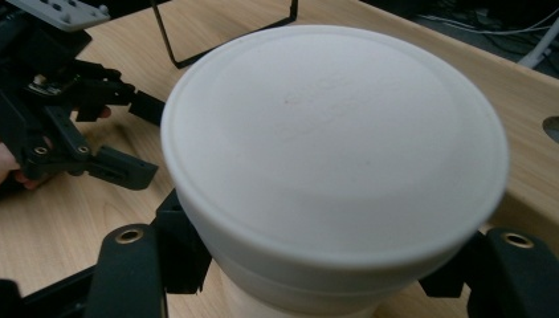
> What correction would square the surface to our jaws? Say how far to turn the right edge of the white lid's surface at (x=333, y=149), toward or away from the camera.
turn it toward the camera by 1 degree
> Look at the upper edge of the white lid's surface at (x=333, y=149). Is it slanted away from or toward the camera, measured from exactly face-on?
away from the camera
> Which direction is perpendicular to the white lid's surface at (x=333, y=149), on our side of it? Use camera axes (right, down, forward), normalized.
[0.02, -0.57, -0.82]
